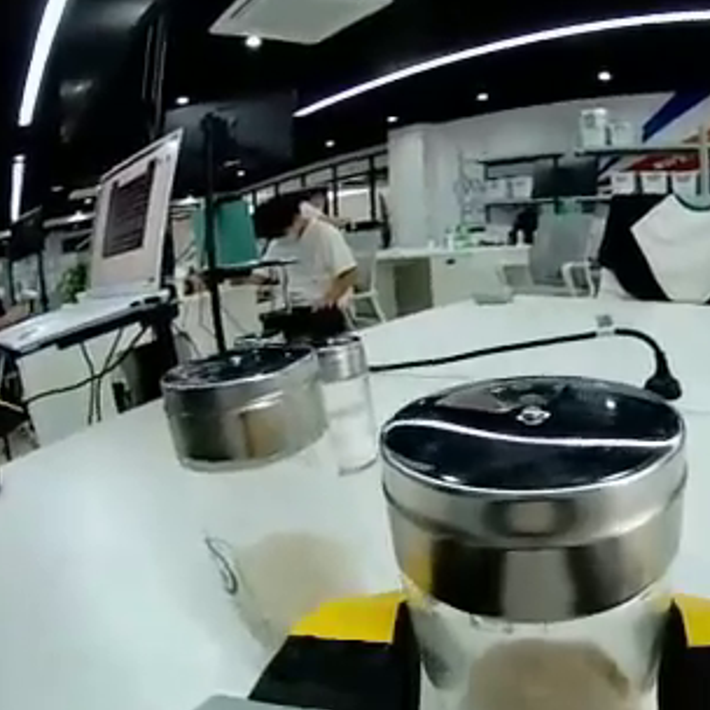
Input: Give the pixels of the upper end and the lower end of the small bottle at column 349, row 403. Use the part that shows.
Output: column 339, row 336 and column 360, row 470
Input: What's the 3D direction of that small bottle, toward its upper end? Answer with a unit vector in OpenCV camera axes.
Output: x=-0.13, y=-0.96, z=-0.23
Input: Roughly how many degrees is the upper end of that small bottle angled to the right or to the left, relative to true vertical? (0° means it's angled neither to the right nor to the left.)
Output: 0°.
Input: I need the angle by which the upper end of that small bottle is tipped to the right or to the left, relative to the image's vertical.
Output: To the left by 9°.
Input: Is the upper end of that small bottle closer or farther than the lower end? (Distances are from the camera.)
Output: Closer.
